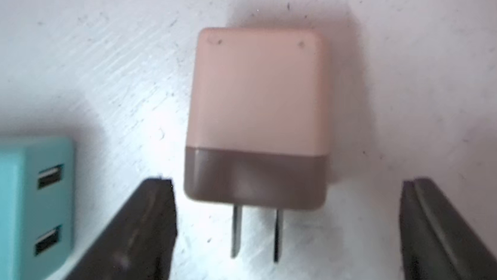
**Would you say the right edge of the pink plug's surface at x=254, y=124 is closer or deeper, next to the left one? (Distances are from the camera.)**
closer

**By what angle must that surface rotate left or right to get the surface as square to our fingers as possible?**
turn it 8° right

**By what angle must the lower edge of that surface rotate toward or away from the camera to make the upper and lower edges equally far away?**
turn it 6° toward the camera

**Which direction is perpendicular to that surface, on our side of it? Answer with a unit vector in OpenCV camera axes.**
[-0.23, 0.14, -0.96]

